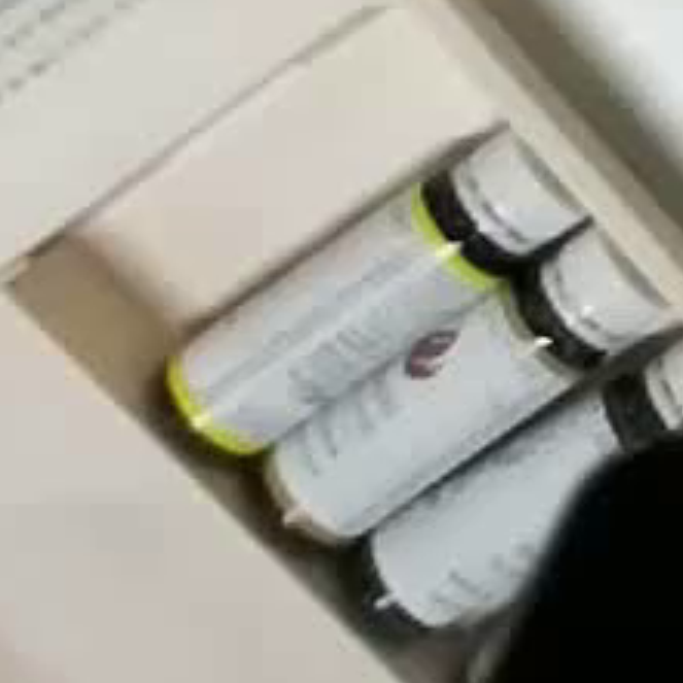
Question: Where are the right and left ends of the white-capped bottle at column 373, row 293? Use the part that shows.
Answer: column 544, row 171 and column 188, row 425

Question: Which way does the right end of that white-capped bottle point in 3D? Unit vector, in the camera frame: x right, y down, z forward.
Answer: (0.73, -0.57, -0.37)

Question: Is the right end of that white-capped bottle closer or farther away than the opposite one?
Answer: closer

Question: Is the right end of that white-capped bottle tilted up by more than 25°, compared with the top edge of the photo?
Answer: yes

